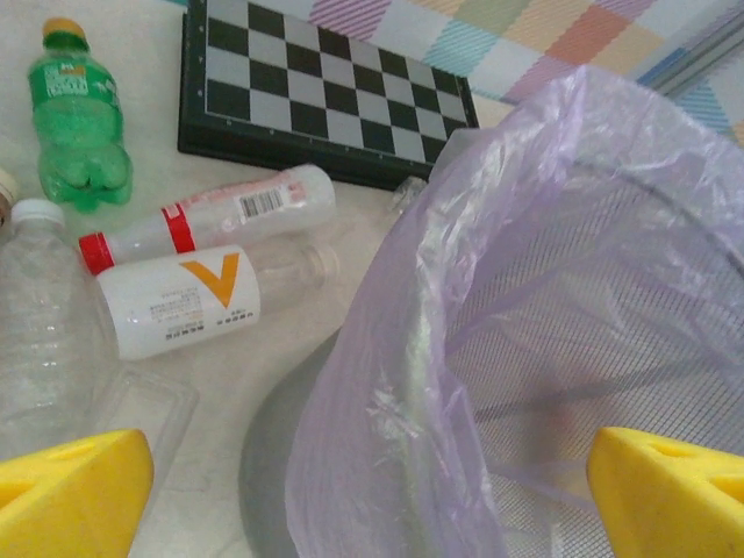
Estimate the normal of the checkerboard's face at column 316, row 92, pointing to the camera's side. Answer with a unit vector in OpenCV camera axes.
(0.48, -0.36, -0.80)
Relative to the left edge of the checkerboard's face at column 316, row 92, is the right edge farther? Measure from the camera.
Yes.
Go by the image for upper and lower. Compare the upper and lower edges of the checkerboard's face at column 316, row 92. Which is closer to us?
The lower edge.
